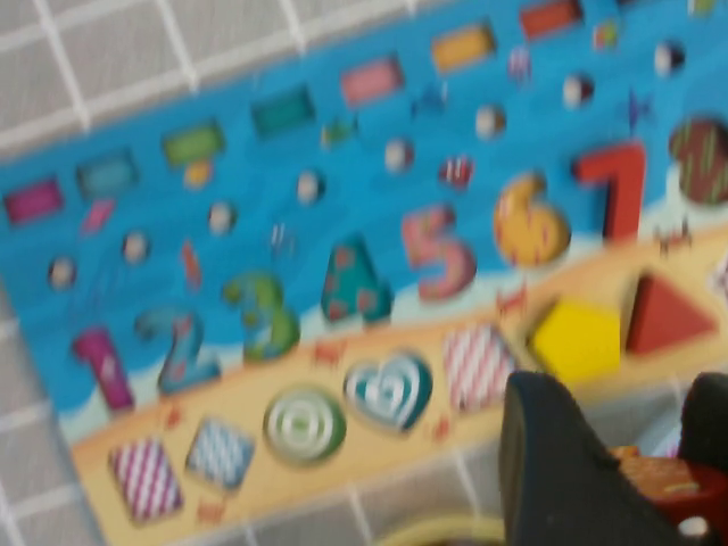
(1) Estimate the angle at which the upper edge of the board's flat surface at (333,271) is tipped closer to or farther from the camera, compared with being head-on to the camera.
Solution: farther by 1°
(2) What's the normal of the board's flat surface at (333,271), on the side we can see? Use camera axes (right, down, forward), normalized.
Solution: x=-0.09, y=-0.01, z=-1.00
